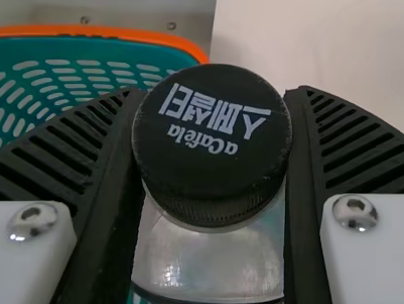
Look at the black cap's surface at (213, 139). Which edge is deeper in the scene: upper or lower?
The upper edge
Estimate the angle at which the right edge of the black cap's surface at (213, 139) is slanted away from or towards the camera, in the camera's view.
3° towards the camera
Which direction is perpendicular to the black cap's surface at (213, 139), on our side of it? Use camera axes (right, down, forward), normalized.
[-0.07, -0.42, -0.90]
